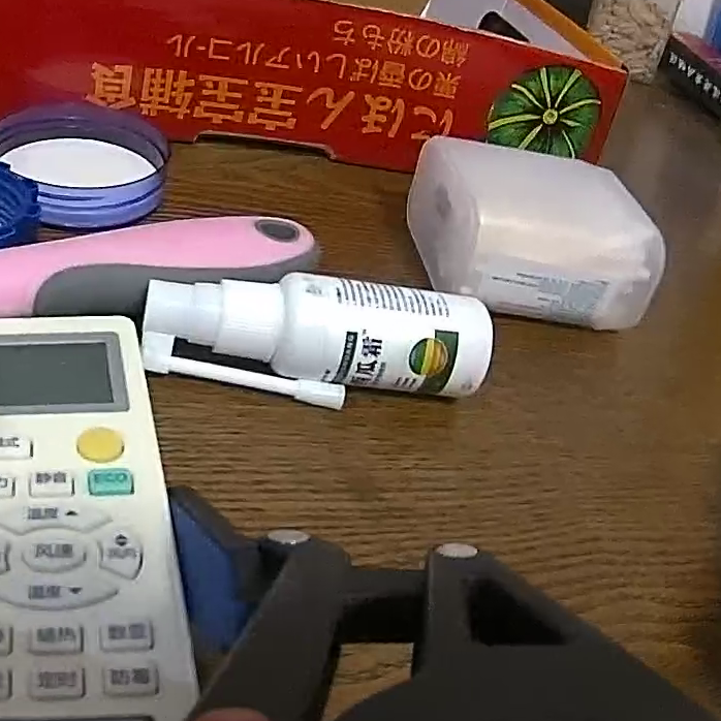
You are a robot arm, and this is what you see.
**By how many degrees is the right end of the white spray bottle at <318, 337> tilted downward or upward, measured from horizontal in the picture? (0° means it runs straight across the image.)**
3° downward

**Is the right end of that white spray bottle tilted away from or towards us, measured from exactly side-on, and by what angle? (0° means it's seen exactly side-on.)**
10° away from us

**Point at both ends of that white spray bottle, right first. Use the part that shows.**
<492, 346> and <143, 327>

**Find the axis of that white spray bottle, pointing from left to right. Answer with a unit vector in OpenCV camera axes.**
(0.97, 0.05, 0.22)

